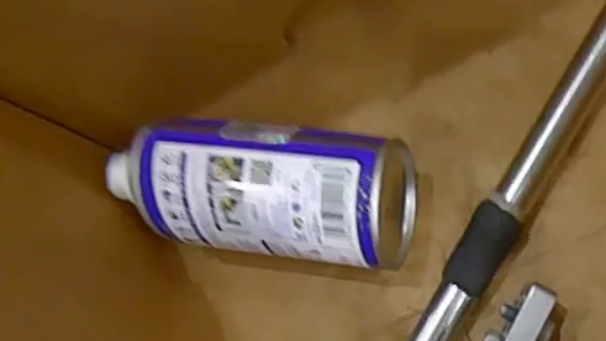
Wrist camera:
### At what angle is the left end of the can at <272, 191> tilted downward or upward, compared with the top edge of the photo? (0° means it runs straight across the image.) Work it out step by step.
Ends: left <105, 175>; right <416, 207>
Result: upward by 6 deg

